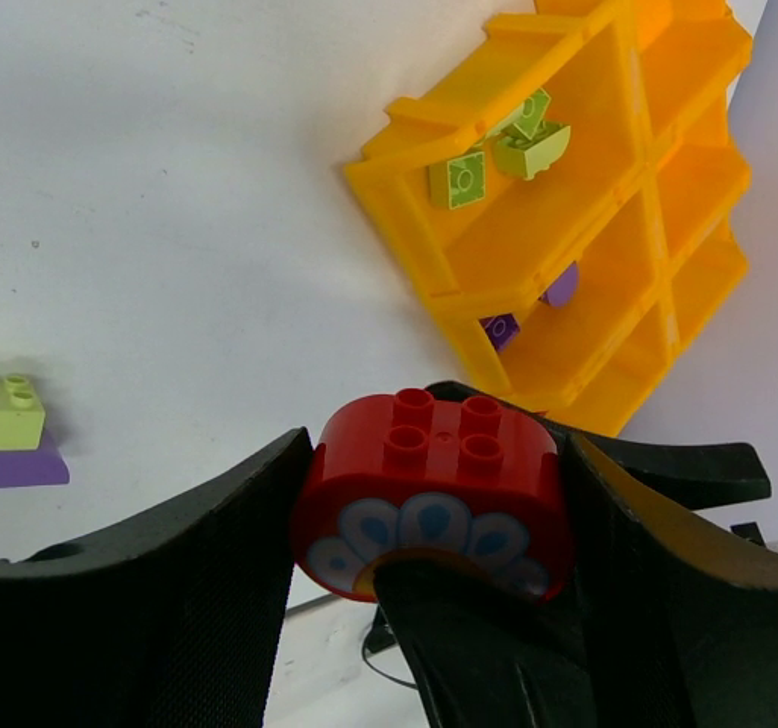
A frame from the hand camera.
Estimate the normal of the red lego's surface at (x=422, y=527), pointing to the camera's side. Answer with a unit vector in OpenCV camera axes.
(-0.14, 0.47, -0.87)
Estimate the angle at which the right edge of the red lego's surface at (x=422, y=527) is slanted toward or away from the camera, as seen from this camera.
6° toward
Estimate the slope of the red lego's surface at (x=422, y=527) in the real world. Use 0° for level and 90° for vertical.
44°
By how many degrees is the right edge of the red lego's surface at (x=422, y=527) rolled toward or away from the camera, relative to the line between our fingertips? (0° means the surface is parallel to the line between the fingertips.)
1° toward
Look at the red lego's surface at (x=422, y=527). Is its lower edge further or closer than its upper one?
further
